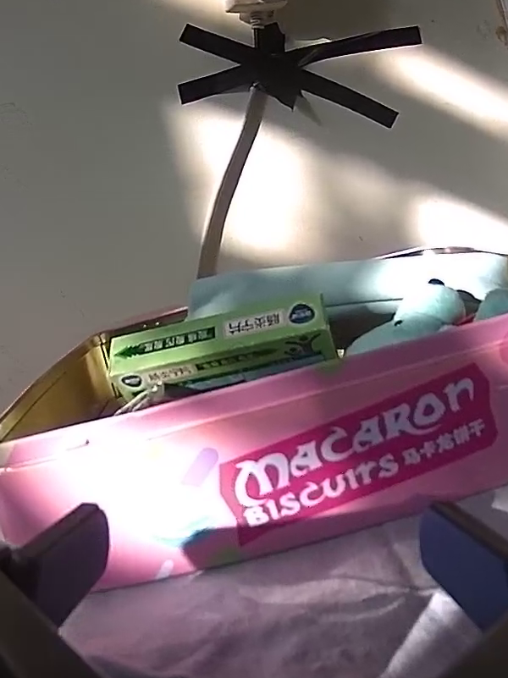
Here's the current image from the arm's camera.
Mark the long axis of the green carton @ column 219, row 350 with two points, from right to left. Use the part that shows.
column 331, row 328 and column 108, row 372

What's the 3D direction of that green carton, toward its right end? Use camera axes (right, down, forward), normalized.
x=0.97, y=-0.19, z=-0.14

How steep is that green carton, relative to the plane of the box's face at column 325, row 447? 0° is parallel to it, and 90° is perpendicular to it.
10°

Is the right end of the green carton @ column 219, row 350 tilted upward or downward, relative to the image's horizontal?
Upward

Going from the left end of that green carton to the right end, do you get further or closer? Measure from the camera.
Closer

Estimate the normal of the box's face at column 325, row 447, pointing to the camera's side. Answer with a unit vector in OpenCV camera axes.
x=0.07, y=0.18, z=-0.98

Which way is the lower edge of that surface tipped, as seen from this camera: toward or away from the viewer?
Away from the viewer

